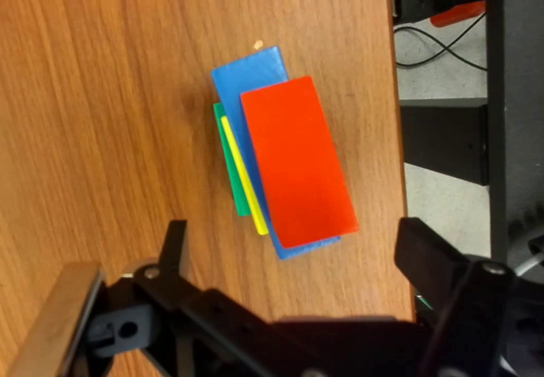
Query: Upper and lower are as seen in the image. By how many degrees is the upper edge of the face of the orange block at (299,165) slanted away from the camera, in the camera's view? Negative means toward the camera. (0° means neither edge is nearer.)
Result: 7
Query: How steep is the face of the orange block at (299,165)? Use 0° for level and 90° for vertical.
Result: 16 deg
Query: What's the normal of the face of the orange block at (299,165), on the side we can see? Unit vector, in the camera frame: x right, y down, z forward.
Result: x=0.04, y=-0.06, z=-1.00
